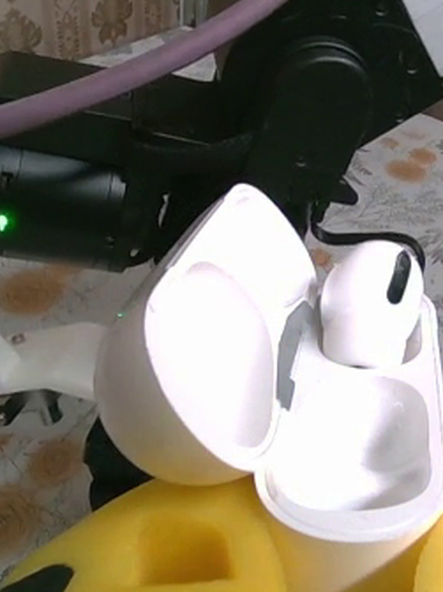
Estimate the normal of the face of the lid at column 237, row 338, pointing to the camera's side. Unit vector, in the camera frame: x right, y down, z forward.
[0.77, -0.47, -0.43]

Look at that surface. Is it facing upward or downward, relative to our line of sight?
upward

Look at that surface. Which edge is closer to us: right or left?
the left edge

